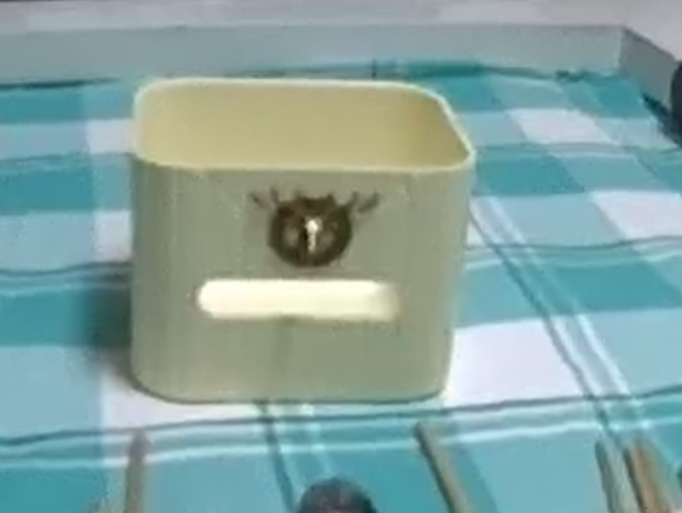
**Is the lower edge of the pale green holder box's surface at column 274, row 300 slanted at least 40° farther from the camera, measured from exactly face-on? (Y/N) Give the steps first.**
Normal (right, down, forward): x=0.12, y=0.44, z=-0.89
Result: N

